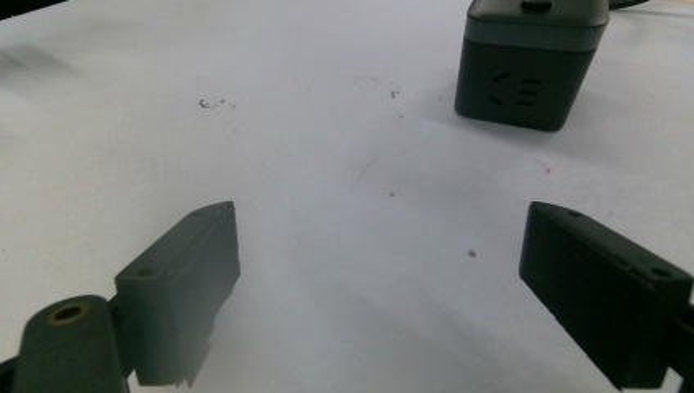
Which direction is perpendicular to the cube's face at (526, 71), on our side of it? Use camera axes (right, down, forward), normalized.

x=-0.41, y=0.69, z=-0.59

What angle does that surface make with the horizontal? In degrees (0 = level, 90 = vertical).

89 degrees.

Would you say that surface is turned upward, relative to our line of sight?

No.

